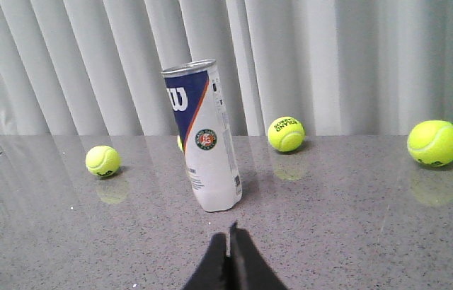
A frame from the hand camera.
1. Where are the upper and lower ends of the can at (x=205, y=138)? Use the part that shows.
(x=191, y=62) and (x=219, y=211)
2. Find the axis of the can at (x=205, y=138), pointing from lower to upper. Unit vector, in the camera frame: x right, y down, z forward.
x=-0.15, y=-0.91, z=-0.39
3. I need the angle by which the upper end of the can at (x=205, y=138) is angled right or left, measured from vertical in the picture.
11 deg left
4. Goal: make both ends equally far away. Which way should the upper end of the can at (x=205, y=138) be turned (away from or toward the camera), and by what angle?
turn it 22 deg away from the camera
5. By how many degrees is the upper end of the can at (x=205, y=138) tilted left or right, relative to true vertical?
2 deg right
